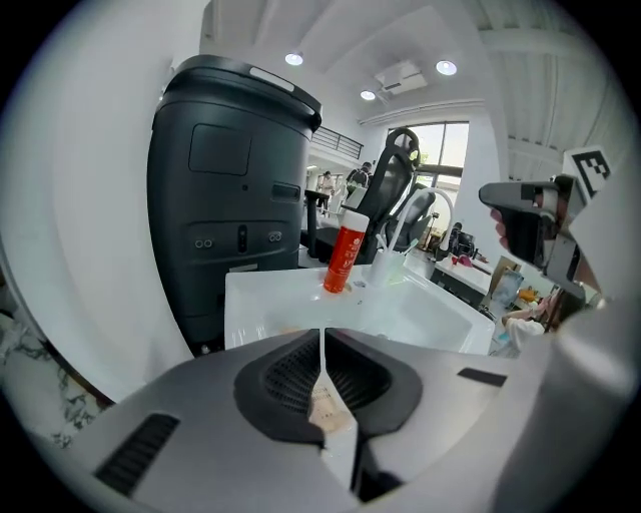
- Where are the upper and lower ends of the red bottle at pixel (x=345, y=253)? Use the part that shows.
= (x=358, y=212) and (x=331, y=292)
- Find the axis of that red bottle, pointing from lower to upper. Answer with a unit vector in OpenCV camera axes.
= x=0.23, y=-0.89, z=-0.40
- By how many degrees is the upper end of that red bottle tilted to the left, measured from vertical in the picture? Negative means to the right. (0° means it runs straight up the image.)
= -18
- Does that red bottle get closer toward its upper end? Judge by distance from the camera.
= Yes.
